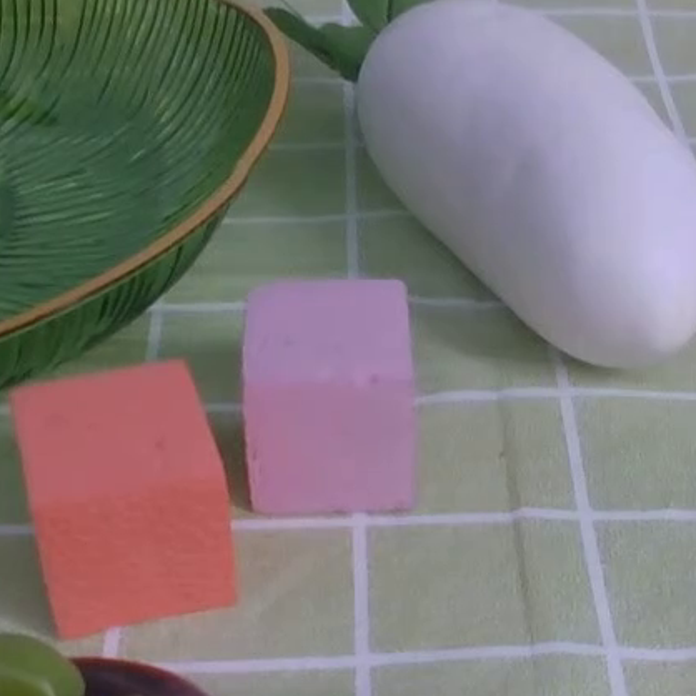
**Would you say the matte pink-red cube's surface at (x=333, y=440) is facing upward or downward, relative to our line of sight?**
Down

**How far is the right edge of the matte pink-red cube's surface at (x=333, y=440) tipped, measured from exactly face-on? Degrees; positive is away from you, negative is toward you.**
2

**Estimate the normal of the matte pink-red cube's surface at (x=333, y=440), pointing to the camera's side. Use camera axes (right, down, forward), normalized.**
x=0.04, y=0.59, z=-0.81

